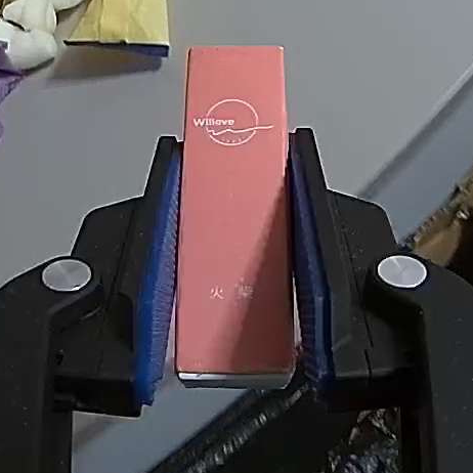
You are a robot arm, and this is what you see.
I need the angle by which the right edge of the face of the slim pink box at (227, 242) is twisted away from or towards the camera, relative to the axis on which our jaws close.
towards by 5°
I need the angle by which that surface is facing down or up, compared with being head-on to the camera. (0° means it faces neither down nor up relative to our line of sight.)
up by 21°
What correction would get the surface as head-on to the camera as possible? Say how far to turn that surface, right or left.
turn it right by 6°
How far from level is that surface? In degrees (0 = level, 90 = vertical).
9°
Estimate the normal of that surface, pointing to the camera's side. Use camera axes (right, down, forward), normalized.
x=-0.08, y=-0.37, z=-0.93
